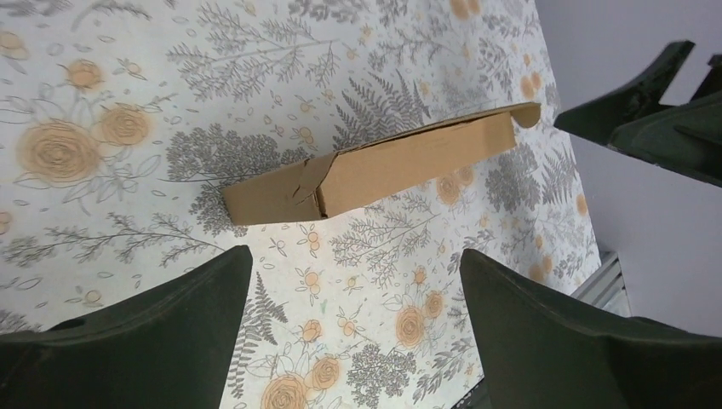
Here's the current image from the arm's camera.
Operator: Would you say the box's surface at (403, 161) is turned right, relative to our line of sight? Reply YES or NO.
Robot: YES
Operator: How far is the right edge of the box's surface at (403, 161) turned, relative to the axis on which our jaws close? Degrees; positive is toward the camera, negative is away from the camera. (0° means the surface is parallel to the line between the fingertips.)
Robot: -40
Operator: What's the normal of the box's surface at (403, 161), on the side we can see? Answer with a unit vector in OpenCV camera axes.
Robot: (0.64, 0.09, -0.76)
